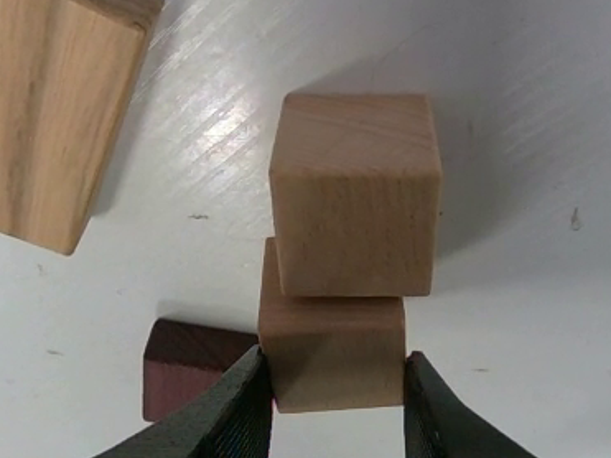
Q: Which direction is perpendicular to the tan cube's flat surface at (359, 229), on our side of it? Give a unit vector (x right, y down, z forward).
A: (-0.07, 0.58, -0.81)
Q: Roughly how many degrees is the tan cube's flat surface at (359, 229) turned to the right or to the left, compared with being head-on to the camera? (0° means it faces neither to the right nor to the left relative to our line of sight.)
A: 0 degrees
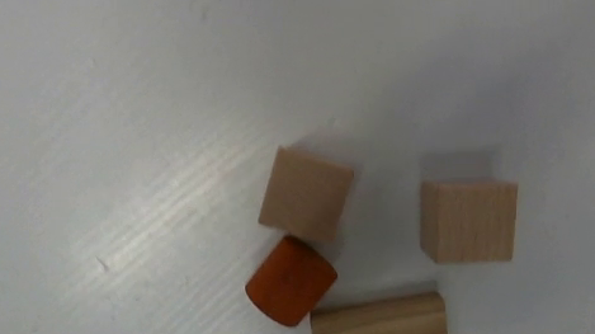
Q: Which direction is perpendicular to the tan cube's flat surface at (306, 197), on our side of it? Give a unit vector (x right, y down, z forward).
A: (-0.03, 0.03, -1.00)
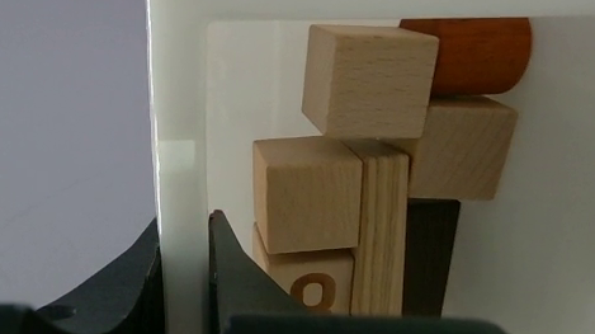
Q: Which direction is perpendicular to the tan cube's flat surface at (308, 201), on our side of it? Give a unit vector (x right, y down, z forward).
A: (0.23, 0.28, -0.93)
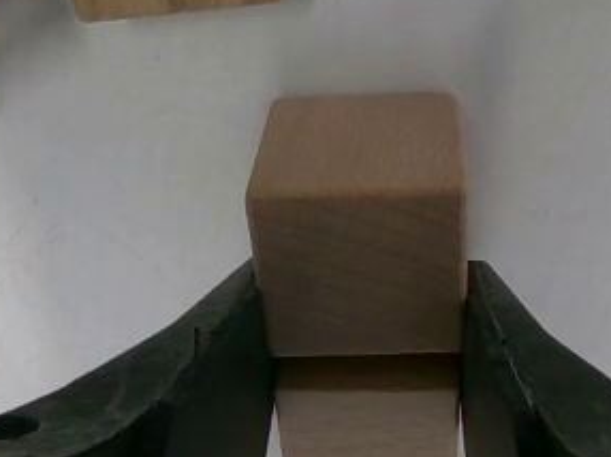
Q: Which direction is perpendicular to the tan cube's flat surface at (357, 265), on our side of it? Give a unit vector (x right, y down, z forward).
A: (-0.12, 0.59, -0.79)
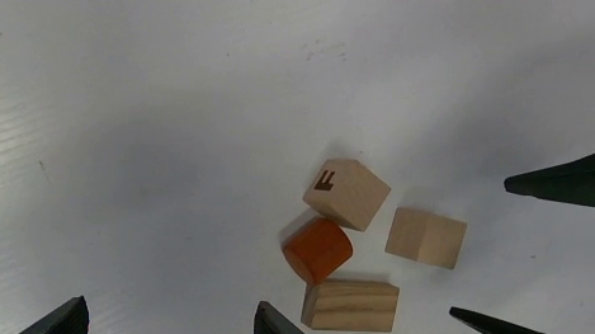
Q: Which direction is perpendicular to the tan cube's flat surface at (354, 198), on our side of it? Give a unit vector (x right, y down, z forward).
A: (0.47, 0.04, -0.88)
